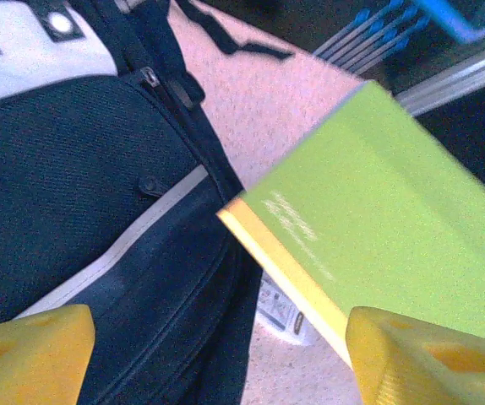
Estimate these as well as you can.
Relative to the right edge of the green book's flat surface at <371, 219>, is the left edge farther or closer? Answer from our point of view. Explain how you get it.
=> Normal (right, down, forward): x=0.42, y=-0.33, z=-0.84
Result: closer
